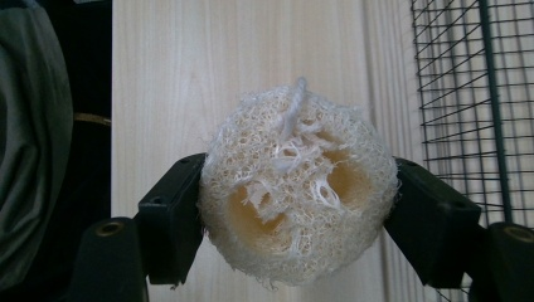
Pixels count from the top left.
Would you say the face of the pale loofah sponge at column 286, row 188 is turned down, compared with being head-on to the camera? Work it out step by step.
Normal (right, down, forward): x=-0.02, y=0.16, z=-0.99
Result: Yes.
